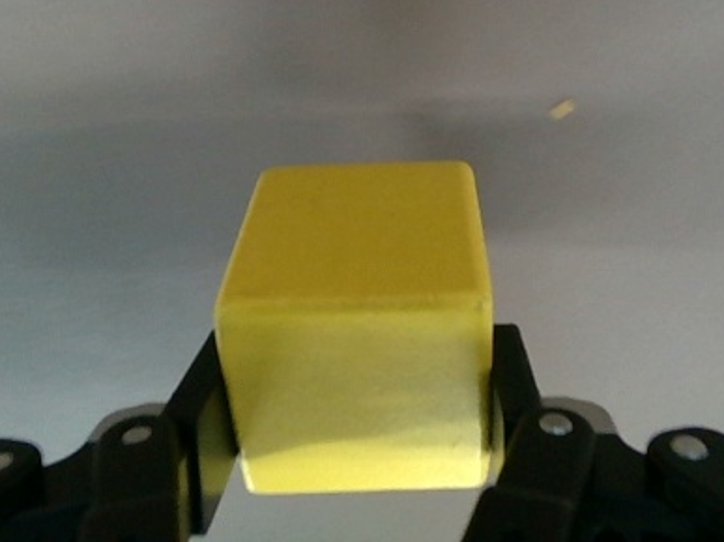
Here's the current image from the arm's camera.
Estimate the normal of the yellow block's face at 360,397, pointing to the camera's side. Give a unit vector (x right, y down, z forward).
x=-0.05, y=0.59, z=-0.81
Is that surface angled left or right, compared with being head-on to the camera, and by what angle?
Left by 4°
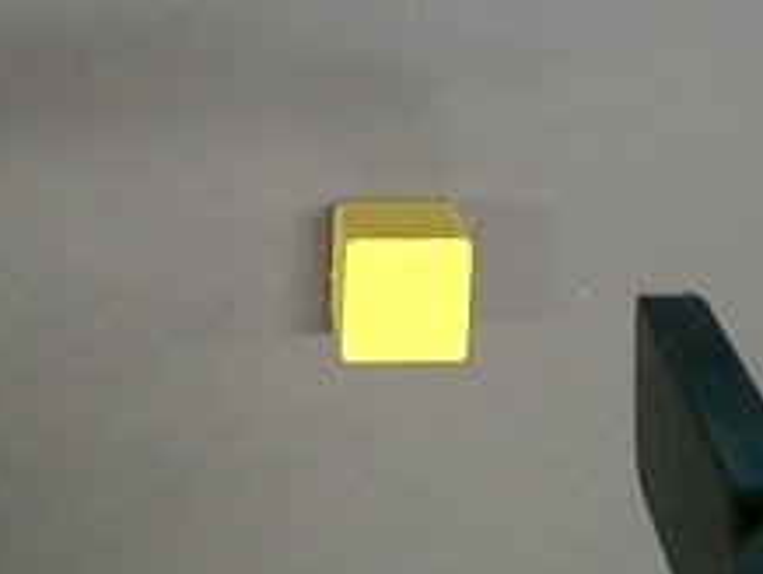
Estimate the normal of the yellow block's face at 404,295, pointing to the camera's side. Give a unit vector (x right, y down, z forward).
x=0.10, y=0.34, z=-0.93
